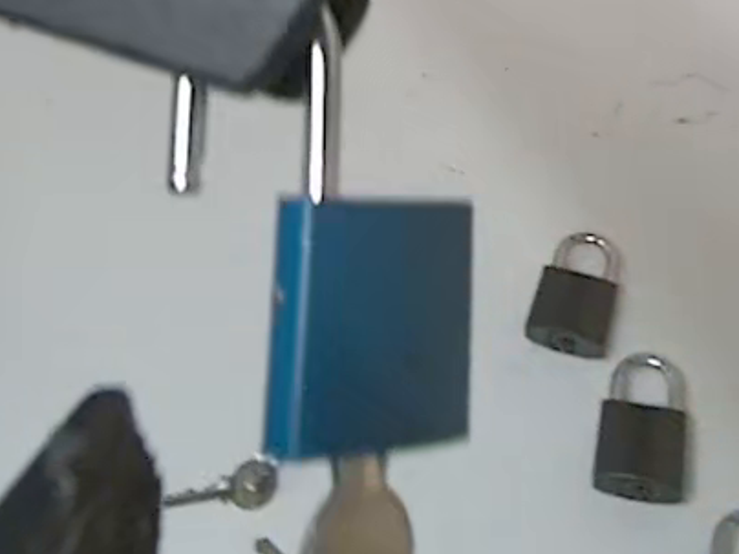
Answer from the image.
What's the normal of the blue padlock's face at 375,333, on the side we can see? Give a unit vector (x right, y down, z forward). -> x=0.46, y=0.13, z=-0.88
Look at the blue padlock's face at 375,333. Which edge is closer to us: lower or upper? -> Upper
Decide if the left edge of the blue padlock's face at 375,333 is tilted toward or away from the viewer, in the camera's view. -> Toward
